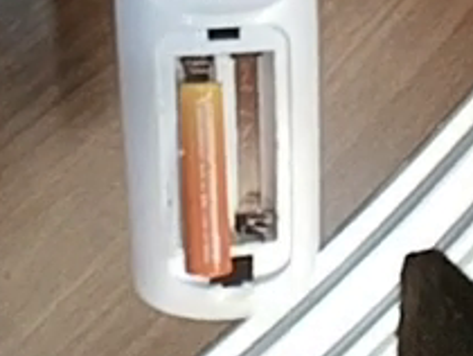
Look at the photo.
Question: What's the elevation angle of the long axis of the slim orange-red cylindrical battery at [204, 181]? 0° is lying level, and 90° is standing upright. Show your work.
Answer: Ends: upper [200, 83]; lower [208, 278]
Axis, lower to upper (right, down, forward): (-0.04, -0.97, -0.26)
Up: (0.32, 0.21, -0.92)
Result: 1°

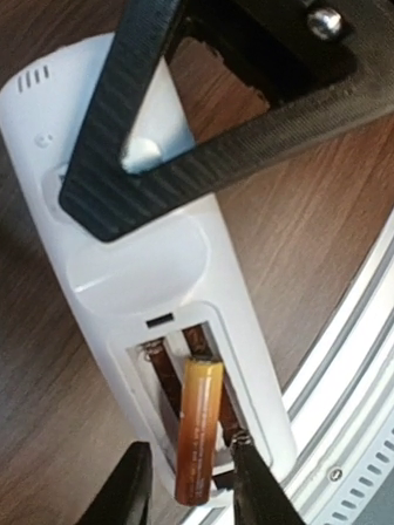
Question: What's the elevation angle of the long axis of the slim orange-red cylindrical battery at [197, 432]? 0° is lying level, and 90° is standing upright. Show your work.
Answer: Ends: lower [189, 505]; upper [205, 360]
Axis, upper to lower (right, down, forward): (-0.09, 1.00, 0.00)
Up: (0.22, 0.00, -0.98)
Result: 1°

